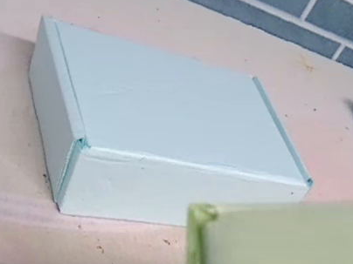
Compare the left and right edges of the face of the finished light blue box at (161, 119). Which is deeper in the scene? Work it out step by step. Normal (right, down, forward): x=0.41, y=-0.74, z=-0.53
Result: right
